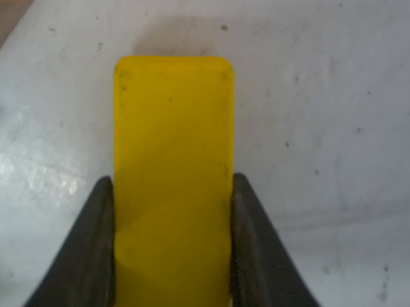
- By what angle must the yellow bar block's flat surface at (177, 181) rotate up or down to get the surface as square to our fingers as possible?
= turn it down by 26 degrees
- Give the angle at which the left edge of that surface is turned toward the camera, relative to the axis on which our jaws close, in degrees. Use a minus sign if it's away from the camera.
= -1
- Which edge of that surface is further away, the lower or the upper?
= lower
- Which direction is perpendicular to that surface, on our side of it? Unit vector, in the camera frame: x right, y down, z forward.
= (0.08, 0.39, -0.92)
